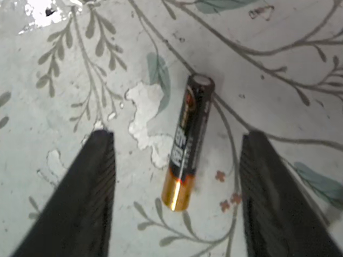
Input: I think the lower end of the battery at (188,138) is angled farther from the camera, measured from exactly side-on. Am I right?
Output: Yep.
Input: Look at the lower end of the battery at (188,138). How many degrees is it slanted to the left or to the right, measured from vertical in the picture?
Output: To the left by 14°.
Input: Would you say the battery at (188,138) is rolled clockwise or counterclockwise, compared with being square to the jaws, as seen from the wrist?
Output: Clockwise.
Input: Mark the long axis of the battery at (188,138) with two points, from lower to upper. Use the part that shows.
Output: (170,209) and (204,75)
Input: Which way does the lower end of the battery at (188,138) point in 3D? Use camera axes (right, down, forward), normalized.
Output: (-0.24, 0.84, 0.49)
